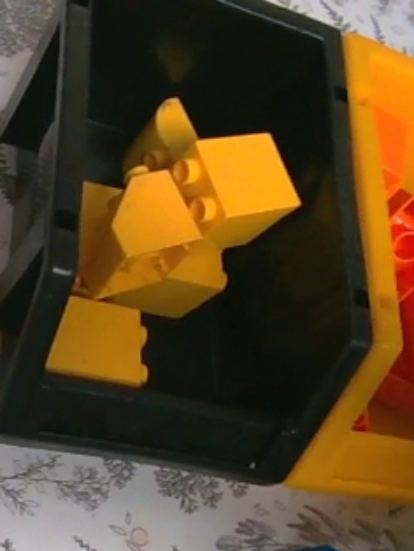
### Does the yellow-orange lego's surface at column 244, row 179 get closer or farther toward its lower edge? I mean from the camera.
closer

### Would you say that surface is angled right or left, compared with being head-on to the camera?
right

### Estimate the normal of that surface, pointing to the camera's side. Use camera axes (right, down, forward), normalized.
x=0.58, y=-0.42, z=-0.70

